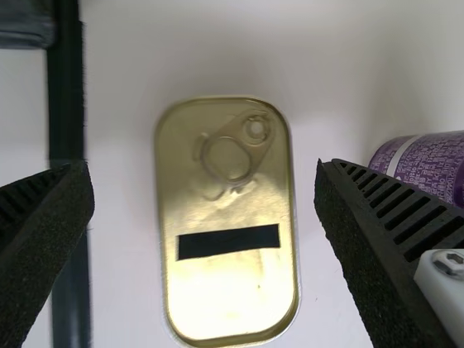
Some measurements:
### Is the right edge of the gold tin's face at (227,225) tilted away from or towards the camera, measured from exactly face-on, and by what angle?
away from the camera by 8 degrees

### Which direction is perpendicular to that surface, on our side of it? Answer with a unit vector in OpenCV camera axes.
[0.16, 0.07, -0.99]

